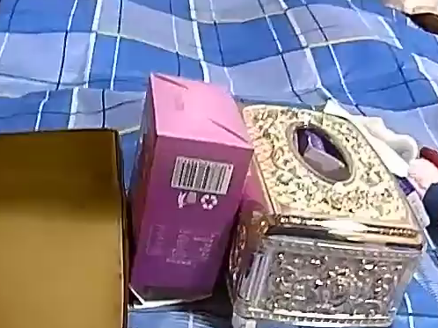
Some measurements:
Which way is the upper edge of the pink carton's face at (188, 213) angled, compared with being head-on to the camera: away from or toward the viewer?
toward
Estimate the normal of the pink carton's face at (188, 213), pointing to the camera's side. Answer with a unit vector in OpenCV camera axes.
(0.12, 0.49, -0.87)
